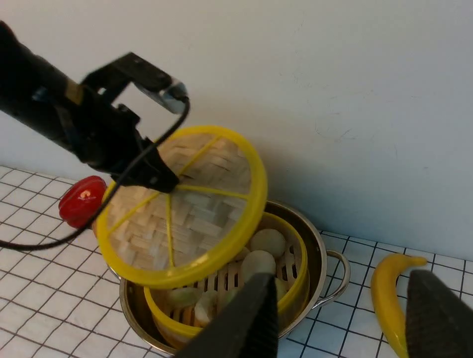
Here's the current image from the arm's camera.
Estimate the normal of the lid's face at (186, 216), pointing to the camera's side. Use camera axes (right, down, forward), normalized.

[-0.28, -0.61, -0.75]

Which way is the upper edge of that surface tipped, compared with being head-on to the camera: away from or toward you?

away

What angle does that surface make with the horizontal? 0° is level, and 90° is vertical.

14°

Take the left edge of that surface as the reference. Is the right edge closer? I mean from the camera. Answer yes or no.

yes

